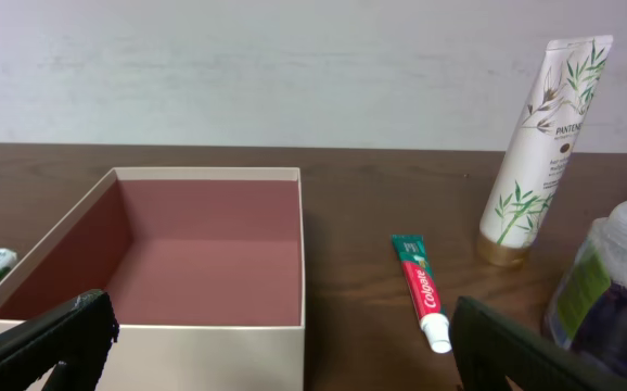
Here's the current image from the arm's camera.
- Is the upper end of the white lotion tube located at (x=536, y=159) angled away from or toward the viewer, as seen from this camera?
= toward the viewer
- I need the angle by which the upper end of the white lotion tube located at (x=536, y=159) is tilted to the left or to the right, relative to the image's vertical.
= to the right by 21 deg
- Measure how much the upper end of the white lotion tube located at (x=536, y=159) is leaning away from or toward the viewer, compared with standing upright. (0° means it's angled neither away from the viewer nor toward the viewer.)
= away from the viewer by 1 deg
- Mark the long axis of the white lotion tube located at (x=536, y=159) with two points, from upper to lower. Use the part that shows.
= (x=585, y=35) and (x=495, y=263)
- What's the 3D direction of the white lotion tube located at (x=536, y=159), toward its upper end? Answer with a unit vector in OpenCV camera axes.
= x=0.04, y=-0.87, z=-0.50
